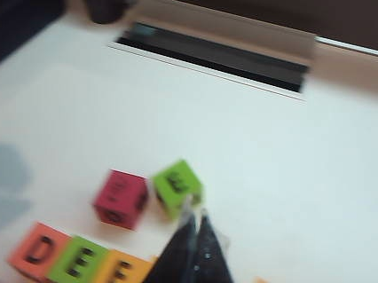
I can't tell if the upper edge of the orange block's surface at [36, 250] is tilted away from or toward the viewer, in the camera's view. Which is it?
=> away
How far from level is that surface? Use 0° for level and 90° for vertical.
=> 1°
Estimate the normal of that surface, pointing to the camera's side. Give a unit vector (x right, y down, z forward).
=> (-0.04, -0.56, -0.83)
